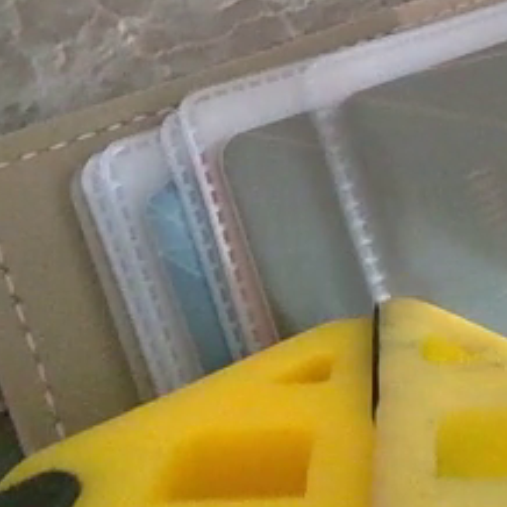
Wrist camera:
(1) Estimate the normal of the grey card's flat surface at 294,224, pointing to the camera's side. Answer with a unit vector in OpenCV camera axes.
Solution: x=0.33, y=-0.01, z=-0.94
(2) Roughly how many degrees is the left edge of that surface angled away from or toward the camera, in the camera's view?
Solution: 22 degrees toward.
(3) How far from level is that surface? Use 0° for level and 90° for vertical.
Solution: 2 degrees.
